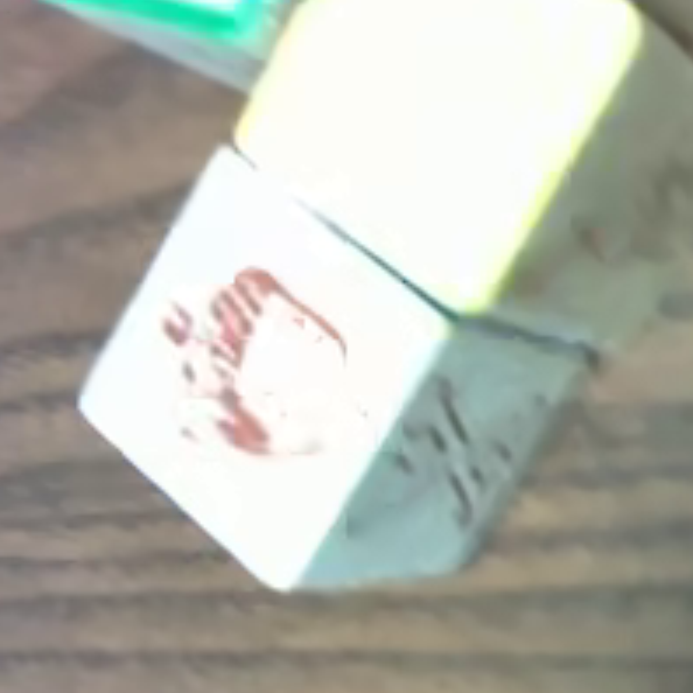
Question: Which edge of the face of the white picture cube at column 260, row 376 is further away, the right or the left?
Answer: left

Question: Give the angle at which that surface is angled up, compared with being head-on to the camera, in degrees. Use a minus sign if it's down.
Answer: 5

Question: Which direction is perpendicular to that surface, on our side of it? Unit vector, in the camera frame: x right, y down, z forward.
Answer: (-0.61, -0.09, -0.79)

